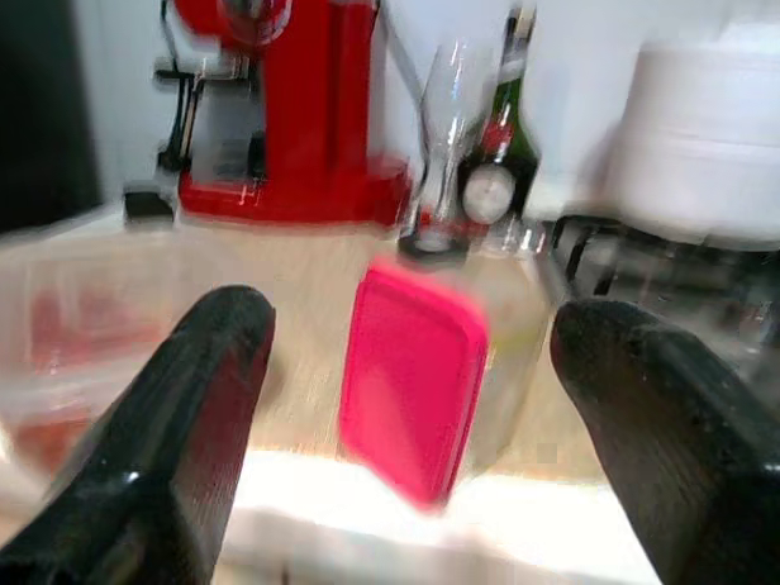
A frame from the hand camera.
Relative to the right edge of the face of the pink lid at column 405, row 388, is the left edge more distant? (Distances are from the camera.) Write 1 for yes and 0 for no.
1

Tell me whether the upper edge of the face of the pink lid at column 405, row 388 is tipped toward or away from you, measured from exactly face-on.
Toward.

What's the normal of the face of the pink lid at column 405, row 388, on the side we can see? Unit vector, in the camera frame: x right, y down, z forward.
x=-0.68, y=0.17, z=-0.71

